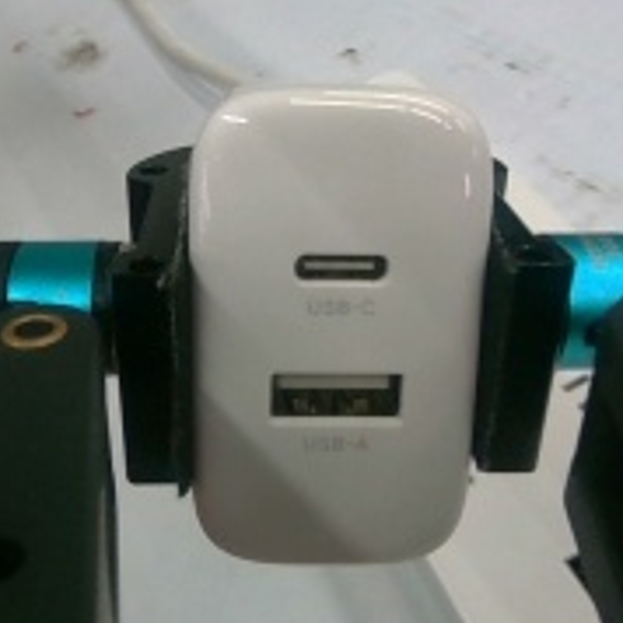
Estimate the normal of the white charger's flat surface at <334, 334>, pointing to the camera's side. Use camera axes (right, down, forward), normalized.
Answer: [0.05, 0.23, -0.97]
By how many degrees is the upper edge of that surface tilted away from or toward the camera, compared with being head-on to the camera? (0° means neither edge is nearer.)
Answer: 15 degrees toward the camera
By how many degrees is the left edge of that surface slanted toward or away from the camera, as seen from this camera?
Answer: 5 degrees toward the camera
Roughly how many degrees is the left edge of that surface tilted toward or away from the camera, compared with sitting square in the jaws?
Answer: 2 degrees away from the camera
